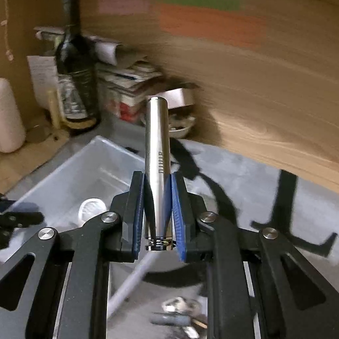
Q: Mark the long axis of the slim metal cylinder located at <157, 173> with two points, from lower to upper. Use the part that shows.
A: <159, 249> and <156, 97>
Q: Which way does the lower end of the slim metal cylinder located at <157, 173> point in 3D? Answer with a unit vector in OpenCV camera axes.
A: [0.05, 0.89, -0.45]
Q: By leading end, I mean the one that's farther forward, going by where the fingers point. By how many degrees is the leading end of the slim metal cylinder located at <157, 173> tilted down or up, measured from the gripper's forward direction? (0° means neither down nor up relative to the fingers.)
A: 37 degrees up.
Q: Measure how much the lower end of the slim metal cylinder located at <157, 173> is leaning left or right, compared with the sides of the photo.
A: 1 degree right.
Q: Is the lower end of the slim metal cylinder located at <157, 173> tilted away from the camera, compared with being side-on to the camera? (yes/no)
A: No.
